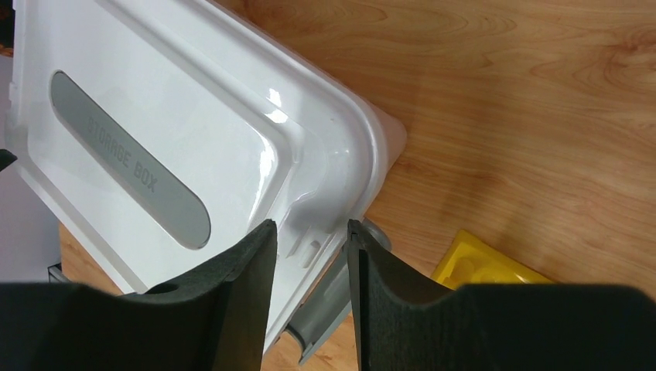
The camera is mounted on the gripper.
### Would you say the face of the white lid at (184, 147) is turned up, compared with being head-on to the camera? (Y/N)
N

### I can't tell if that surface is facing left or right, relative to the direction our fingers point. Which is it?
left

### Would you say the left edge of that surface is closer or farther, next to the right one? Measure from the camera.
farther

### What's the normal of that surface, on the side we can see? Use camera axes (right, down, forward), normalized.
(-0.46, 0.20, -0.87)

